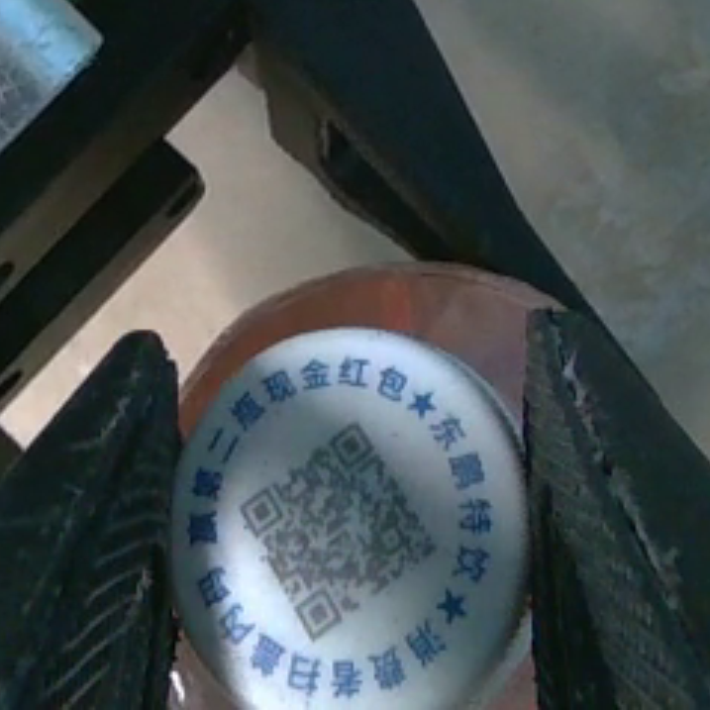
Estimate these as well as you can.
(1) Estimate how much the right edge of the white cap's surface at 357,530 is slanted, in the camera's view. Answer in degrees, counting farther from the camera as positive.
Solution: -5
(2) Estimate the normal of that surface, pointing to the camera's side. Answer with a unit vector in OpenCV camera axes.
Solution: [-0.10, -0.11, -0.99]
